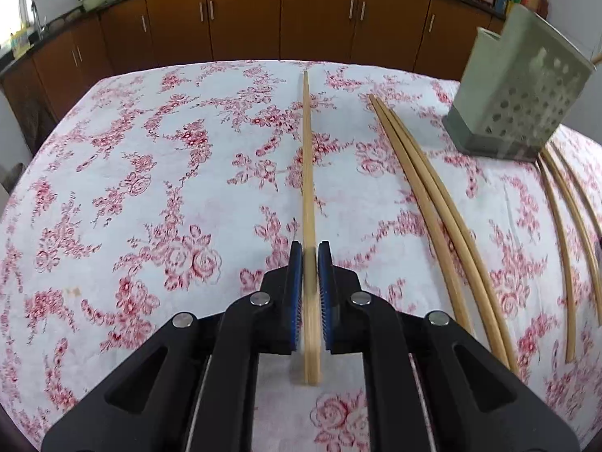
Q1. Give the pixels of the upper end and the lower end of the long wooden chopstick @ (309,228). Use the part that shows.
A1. (305,70) and (313,384)

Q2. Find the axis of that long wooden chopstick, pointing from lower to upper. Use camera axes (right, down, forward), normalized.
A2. x=0.00, y=-0.87, z=0.50

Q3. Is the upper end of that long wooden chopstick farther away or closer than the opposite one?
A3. Farther away.

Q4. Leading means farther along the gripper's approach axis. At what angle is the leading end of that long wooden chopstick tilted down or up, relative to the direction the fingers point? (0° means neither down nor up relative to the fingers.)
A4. Up by 36 degrees.

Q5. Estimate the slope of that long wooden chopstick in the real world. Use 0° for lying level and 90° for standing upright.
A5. 1 degree.

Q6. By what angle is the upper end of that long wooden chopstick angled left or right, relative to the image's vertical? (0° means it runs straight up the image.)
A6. Left by 1 degree.

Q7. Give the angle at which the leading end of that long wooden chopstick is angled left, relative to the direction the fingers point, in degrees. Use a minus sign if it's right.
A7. 1

